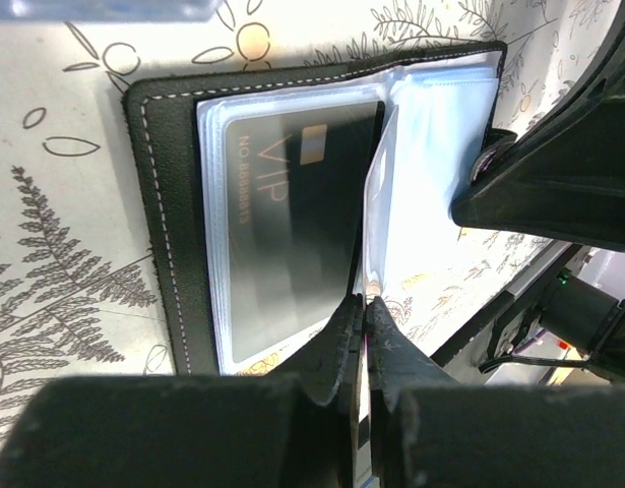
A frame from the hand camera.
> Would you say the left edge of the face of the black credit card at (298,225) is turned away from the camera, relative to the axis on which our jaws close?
no
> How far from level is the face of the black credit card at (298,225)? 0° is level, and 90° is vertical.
1 degree
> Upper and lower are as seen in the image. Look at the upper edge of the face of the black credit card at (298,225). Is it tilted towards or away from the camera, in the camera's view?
towards the camera
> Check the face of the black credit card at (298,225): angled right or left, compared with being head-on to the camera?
right
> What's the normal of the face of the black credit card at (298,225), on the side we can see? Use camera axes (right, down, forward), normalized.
(0.63, 0.45, -0.64)
